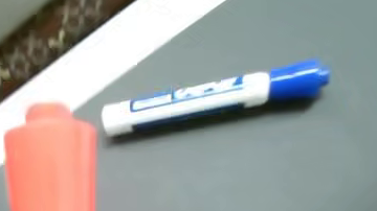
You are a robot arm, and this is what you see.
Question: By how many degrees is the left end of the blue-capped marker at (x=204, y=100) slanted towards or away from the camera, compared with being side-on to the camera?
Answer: Away by 7°.

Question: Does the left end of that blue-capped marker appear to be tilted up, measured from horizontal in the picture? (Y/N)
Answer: N

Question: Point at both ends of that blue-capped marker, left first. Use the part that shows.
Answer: (x=102, y=123) and (x=329, y=74)

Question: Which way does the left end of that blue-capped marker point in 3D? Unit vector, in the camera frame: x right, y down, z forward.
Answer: [-0.98, 0.16, 0.15]

